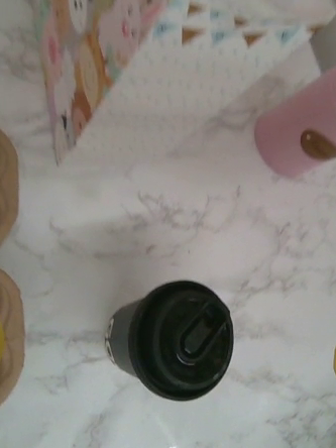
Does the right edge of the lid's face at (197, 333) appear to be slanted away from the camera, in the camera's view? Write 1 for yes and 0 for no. 1
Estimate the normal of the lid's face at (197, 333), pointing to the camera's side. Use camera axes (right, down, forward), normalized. [0.39, -0.19, -0.90]
